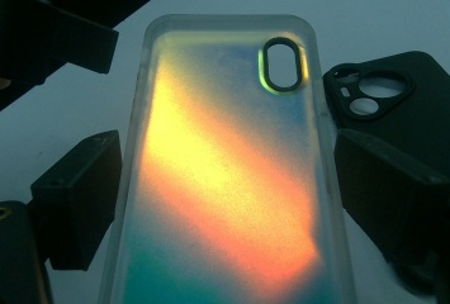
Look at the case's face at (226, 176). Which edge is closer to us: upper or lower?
Lower
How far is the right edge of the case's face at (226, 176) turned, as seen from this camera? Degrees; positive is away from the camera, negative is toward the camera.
4
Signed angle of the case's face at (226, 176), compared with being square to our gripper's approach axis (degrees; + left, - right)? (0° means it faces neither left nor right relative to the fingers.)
0
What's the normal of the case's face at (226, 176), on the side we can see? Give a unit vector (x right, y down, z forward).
(0.07, -0.42, -0.90)
